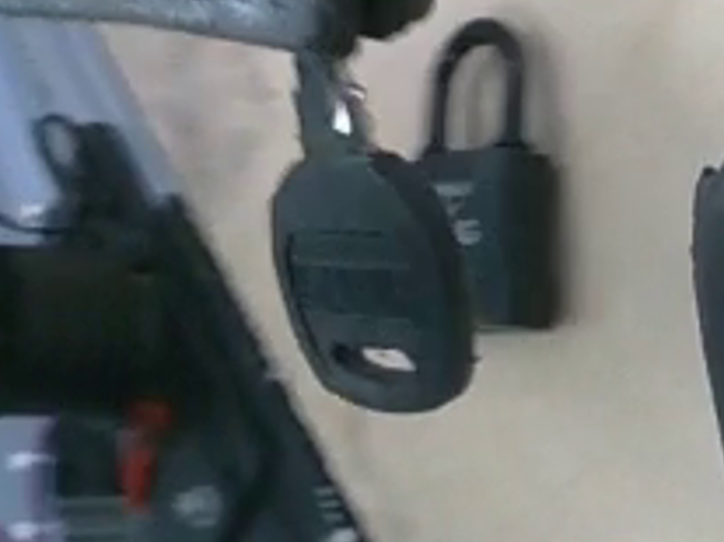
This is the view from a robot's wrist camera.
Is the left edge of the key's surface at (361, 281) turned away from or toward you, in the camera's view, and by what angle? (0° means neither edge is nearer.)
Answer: Away from me by 35 degrees
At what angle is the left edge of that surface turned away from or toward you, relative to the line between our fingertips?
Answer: Away from me by 33 degrees
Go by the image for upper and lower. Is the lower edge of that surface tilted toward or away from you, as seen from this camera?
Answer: Away from me
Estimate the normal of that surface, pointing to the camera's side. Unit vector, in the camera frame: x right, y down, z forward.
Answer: [-0.54, 0.34, -0.77]
